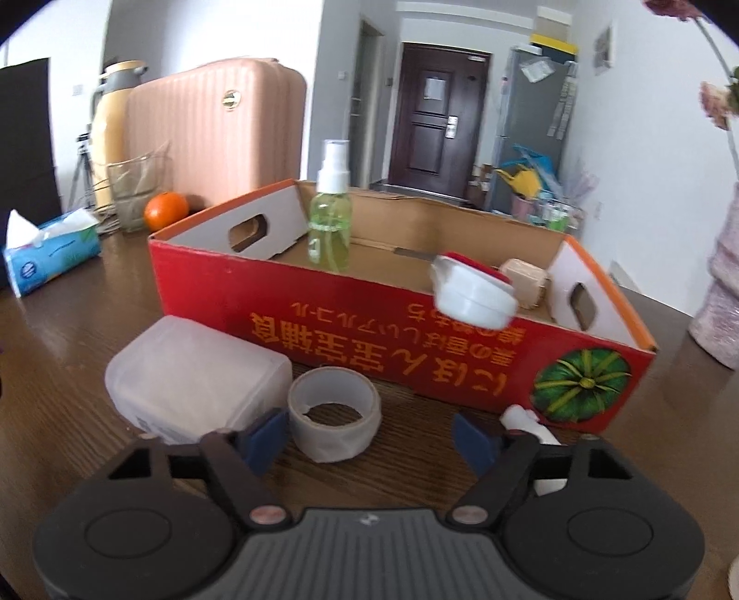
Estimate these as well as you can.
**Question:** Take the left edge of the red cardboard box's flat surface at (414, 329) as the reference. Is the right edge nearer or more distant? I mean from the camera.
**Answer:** nearer

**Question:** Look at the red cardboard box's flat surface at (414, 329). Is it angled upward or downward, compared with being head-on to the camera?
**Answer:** down

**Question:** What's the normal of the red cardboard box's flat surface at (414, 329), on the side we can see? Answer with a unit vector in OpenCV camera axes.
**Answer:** x=-0.27, y=0.49, z=-0.83

